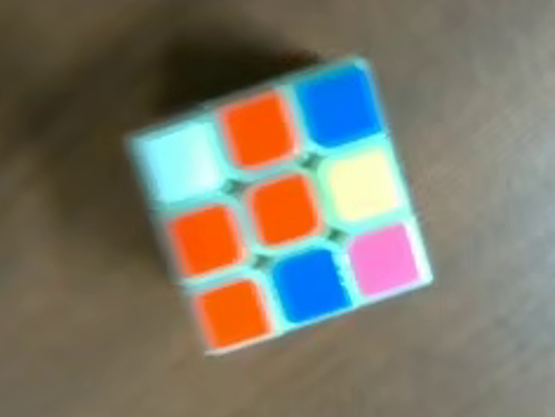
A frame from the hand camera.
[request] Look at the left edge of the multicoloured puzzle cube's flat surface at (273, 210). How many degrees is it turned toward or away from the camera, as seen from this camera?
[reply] 4 degrees toward.
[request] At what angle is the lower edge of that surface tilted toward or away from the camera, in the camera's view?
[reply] 10 degrees away.
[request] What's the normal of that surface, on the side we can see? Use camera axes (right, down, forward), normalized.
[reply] x=0.08, y=0.17, z=-0.98
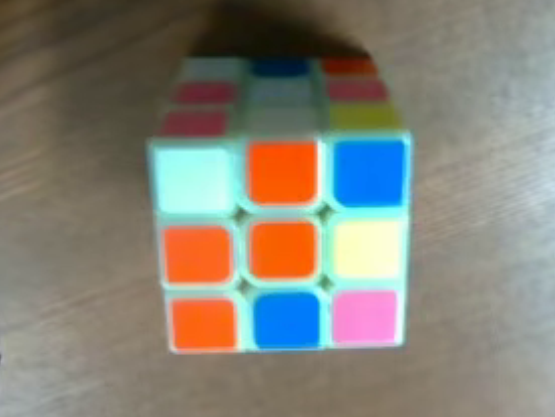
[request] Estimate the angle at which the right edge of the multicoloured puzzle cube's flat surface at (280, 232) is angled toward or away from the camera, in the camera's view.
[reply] 1 degree away.
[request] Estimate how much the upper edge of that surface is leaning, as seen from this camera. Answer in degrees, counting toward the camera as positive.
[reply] 32
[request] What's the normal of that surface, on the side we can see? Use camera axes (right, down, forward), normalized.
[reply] x=0.01, y=0.50, z=-0.87
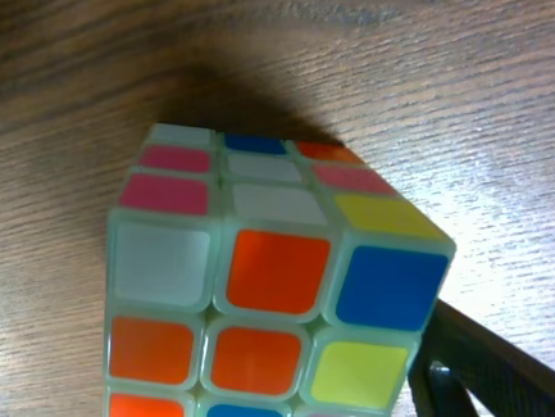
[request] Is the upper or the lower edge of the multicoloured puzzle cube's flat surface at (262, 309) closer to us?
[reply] Upper.
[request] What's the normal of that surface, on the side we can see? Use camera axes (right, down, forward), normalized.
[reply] x=0.16, y=0.41, z=-0.90
